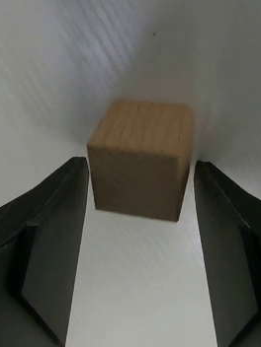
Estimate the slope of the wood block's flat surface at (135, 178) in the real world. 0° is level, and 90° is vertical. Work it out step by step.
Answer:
Normal (right, down, forward): x=-0.23, y=0.61, z=-0.76
Up: x=-0.25, y=0.64, z=-0.73
Result: 2°
